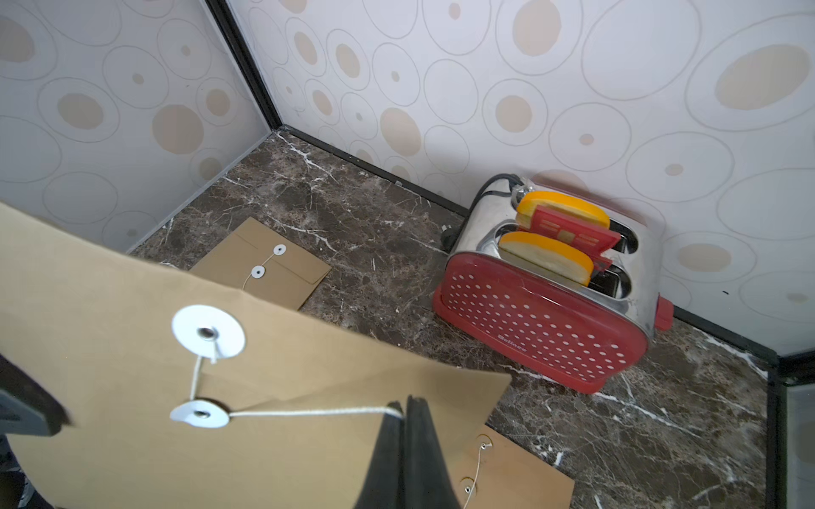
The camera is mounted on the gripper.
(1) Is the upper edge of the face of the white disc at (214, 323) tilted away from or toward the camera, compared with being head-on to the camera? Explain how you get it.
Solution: Normal (right, down, forward): x=0.03, y=0.51, z=-0.86
Result: Toward the camera
